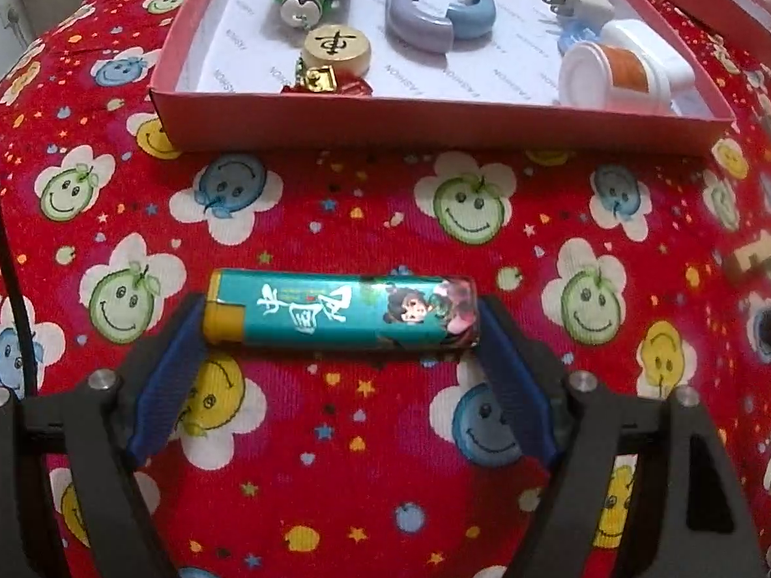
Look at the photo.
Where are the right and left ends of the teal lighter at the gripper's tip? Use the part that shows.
(478, 309) and (203, 308)
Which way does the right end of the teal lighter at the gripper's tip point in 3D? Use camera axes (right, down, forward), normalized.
x=0.99, y=-0.01, z=0.12
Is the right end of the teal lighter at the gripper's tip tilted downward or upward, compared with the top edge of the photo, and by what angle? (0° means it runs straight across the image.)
0 degrees
